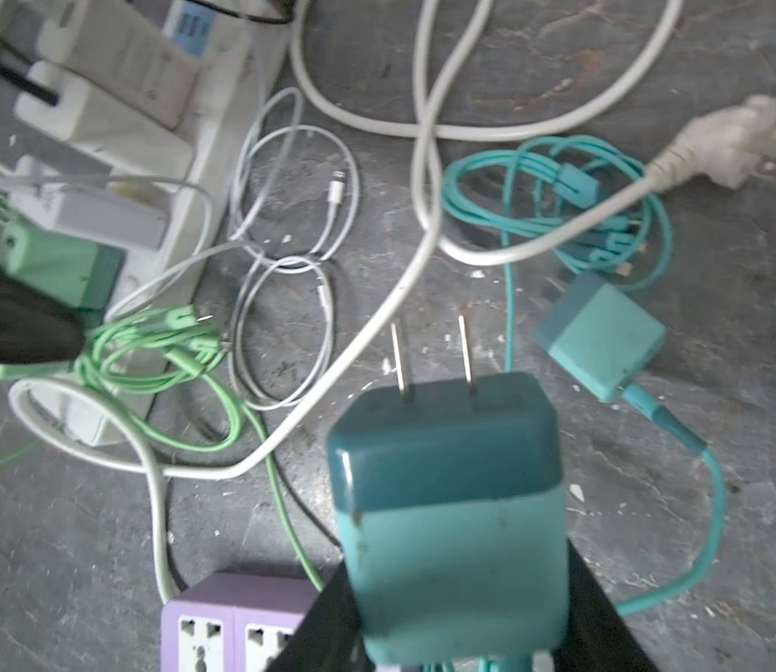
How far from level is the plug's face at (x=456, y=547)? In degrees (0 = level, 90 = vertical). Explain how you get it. Normal (right, down, forward): (-0.21, 0.20, -0.96)
Up: (-0.46, -0.07, -0.88)
Result: 22 degrees
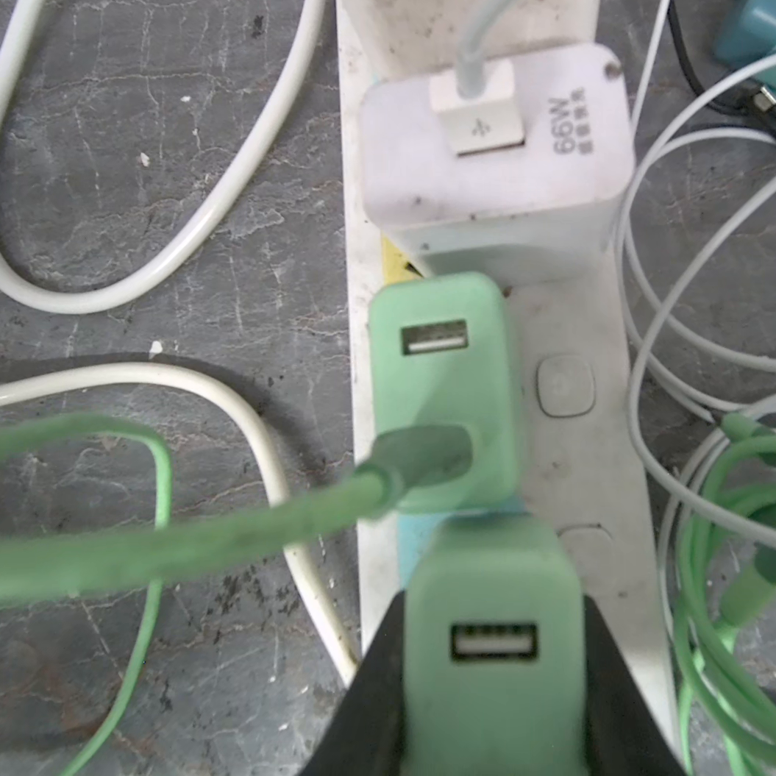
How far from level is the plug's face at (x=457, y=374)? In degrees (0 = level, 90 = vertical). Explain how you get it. Normal (right, down, forward): (-0.27, -0.05, -0.96)
Up: (-0.28, -0.07, -0.96)
Result: 2 degrees
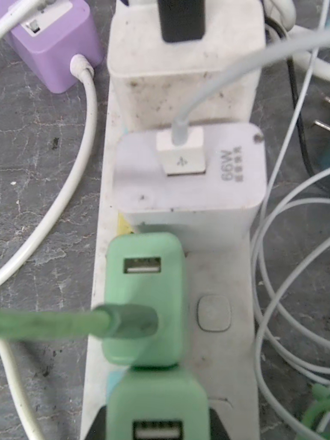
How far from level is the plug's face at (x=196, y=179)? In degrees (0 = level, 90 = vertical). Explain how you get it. Normal (right, down, forward): (-0.14, -0.34, -0.93)
Up: (-0.08, -0.37, -0.93)
Result: 4 degrees
